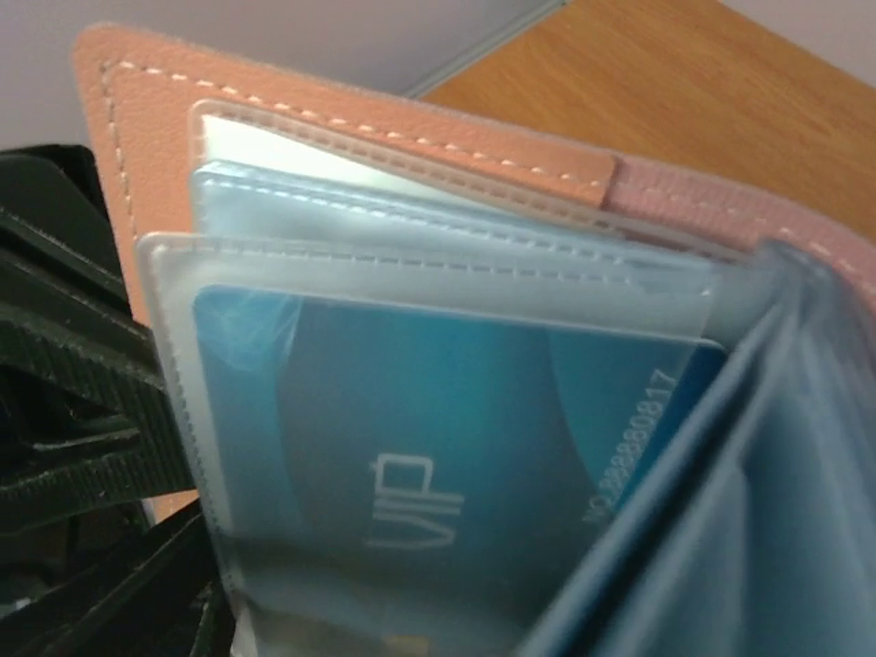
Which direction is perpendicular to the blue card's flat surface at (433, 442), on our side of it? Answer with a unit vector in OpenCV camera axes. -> [0.03, 0.45, -0.89]
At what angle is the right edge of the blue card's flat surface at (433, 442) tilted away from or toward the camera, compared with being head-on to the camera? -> away by 2°
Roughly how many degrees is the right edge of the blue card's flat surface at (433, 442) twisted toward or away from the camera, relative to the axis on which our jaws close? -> away by 2°
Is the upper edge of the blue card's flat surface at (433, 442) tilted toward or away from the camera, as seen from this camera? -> toward
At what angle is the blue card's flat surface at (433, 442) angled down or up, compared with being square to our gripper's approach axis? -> down by 1°
